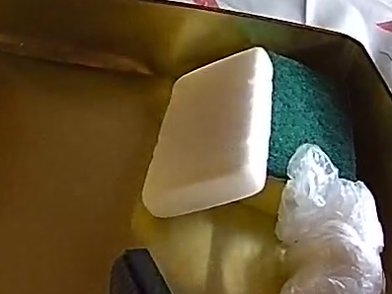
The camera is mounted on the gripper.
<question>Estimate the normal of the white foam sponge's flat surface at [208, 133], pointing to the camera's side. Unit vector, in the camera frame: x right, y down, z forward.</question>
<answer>(-0.39, -0.67, -0.63)</answer>
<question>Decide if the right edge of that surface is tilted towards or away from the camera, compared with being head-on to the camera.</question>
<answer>towards</answer>
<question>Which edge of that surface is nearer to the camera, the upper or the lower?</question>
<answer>lower</answer>
